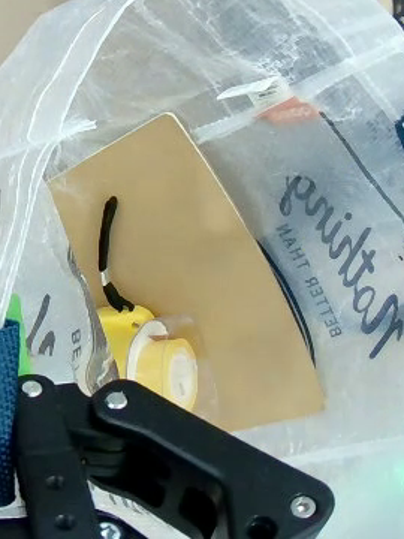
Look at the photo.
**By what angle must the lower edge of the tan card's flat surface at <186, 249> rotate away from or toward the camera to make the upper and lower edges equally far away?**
Turn it toward the camera by 30 deg

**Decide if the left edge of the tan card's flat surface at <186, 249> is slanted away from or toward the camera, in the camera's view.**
Away

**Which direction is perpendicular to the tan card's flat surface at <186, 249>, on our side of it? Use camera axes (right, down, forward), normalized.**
x=-0.17, y=0.52, z=-0.84

